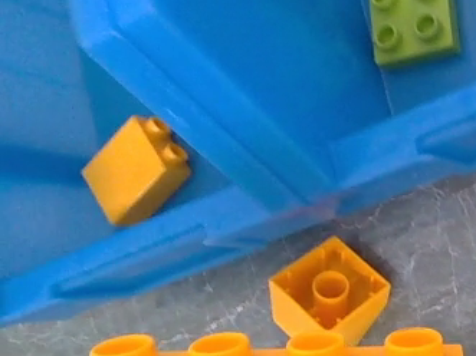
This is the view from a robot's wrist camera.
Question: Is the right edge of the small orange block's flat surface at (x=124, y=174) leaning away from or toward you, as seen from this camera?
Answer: Toward

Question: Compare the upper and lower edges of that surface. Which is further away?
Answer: Upper

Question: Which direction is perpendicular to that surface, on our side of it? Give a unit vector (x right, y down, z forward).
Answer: x=-0.64, y=-0.12, z=-0.76

